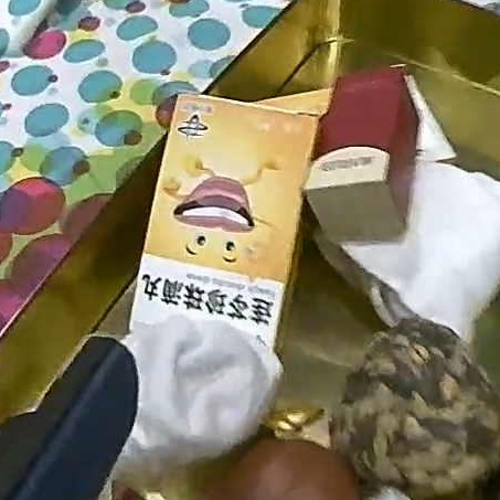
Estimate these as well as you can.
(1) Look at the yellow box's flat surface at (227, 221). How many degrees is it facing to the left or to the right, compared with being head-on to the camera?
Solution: to the left by 11 degrees
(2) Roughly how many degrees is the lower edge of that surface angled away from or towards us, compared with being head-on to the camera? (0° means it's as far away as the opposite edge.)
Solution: towards us by 7 degrees
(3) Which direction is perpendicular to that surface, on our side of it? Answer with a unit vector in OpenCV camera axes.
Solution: [-0.15, -0.07, -0.99]
